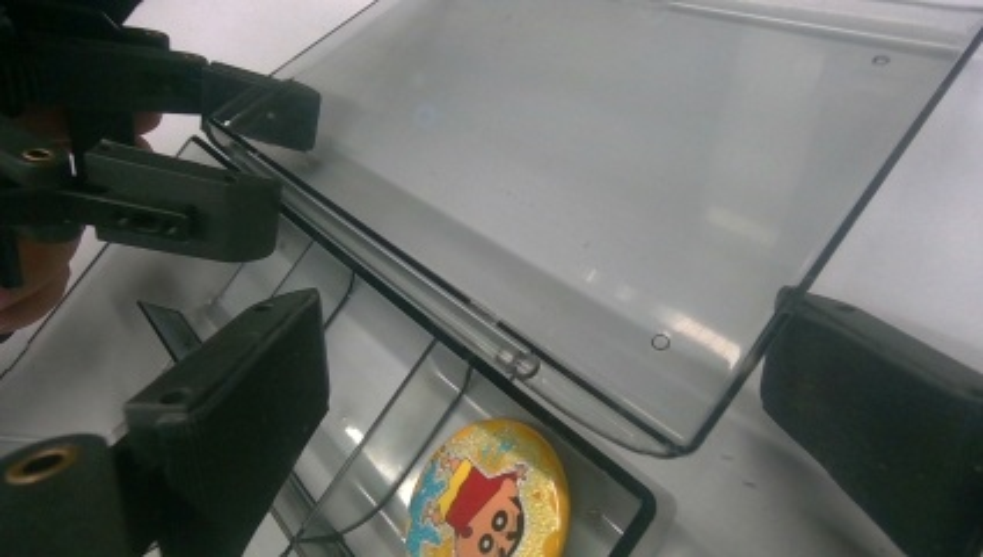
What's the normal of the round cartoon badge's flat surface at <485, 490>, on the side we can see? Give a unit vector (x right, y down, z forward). x=-0.48, y=-0.54, z=-0.69
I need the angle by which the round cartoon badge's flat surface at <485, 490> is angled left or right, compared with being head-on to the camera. left by 30°
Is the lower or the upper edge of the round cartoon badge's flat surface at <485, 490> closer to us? the lower edge
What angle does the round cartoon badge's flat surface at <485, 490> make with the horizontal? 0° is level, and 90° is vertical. 13°
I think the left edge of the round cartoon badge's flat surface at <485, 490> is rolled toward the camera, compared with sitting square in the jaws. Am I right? no
